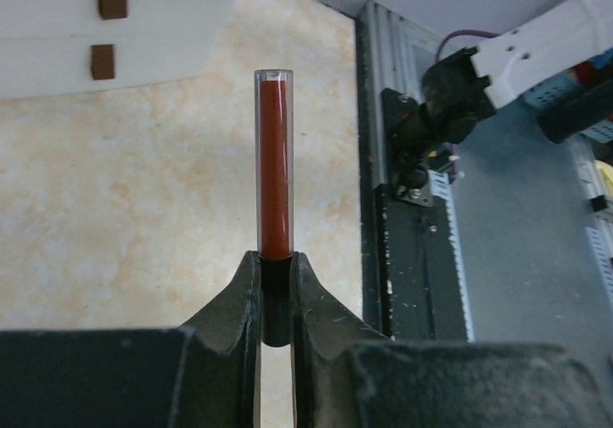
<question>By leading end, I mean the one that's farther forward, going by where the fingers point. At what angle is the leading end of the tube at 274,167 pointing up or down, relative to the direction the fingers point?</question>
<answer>up by 54°</answer>
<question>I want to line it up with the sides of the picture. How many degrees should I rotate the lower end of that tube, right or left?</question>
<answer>0°</answer>
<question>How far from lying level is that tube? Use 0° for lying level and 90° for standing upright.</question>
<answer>35°</answer>
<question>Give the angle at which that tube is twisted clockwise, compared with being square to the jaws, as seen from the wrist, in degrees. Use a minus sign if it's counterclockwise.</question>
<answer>0</answer>
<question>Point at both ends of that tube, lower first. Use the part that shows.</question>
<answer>274,259 and 275,69</answer>
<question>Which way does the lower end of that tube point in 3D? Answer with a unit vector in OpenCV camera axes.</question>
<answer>x=-0.02, y=0.97, z=0.23</answer>
